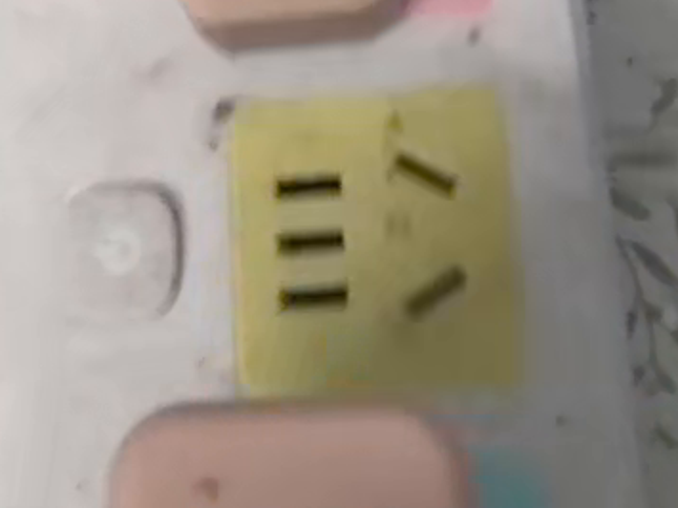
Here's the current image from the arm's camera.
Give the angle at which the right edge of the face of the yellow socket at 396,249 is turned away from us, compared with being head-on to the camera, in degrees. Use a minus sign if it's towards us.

-3

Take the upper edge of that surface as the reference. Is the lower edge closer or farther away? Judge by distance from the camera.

Closer.

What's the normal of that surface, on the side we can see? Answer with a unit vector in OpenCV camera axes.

x=-0.09, y=-0.18, z=-0.98

